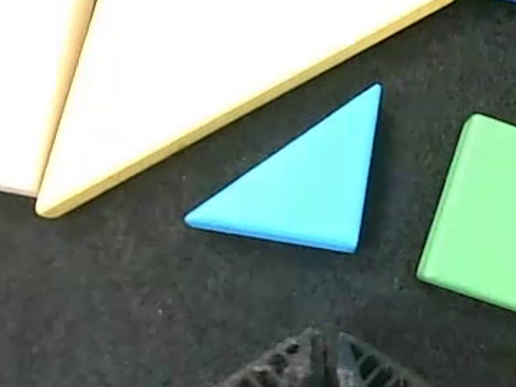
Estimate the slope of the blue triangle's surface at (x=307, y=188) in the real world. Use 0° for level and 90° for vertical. 3°.
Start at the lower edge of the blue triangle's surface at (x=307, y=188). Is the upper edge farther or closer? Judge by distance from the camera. Farther.
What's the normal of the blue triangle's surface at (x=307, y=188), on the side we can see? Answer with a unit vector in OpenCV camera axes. [-0.11, -0.22, -0.97]
